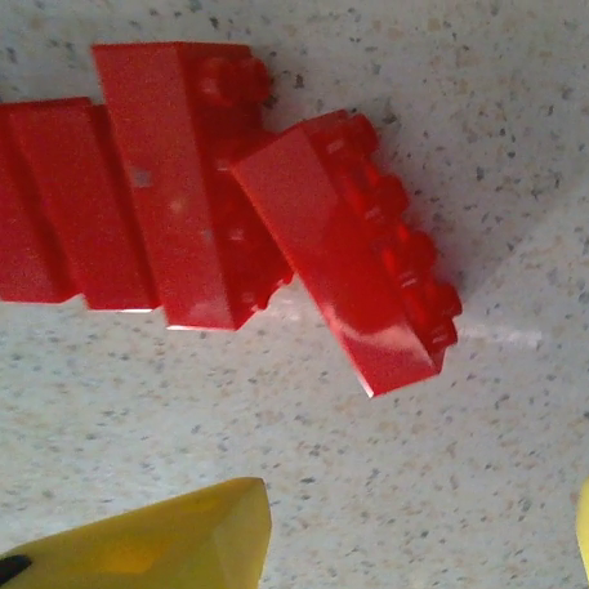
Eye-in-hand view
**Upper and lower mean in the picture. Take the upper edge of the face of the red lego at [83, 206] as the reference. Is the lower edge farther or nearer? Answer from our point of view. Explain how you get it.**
Normal (right, down, forward): x=-0.33, y=0.39, z=-0.86
Result: Farther

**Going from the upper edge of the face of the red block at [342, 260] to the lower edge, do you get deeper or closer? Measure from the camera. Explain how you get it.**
Normal (right, down, forward): x=-0.32, y=0.39, z=-0.86
Result: Deeper

